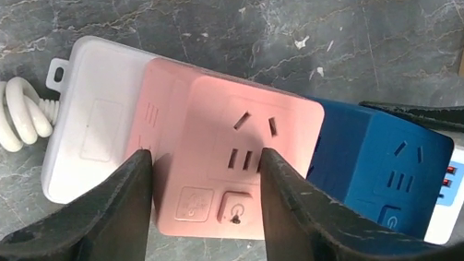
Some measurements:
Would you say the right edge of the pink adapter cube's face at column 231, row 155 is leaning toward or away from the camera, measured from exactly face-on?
away
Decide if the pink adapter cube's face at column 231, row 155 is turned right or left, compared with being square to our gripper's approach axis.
right
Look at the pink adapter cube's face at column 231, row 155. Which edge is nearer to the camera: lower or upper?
upper
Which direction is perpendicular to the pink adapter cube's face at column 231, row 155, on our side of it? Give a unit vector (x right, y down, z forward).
[0.43, 0.26, -0.86]
